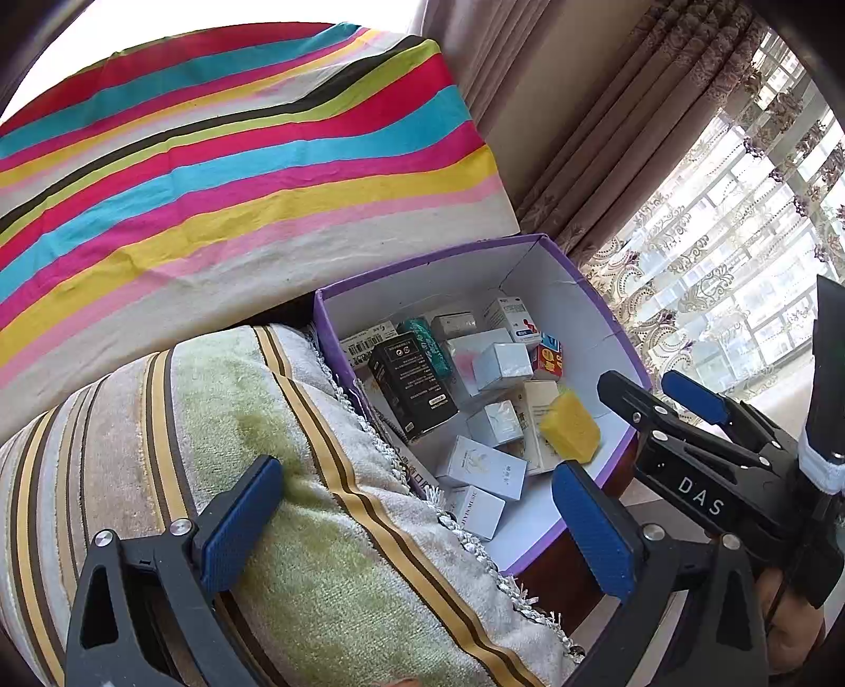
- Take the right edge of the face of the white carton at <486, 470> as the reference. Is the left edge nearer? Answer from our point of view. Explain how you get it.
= Normal (right, down, forward): [0.34, -0.46, -0.82]
Result: yes
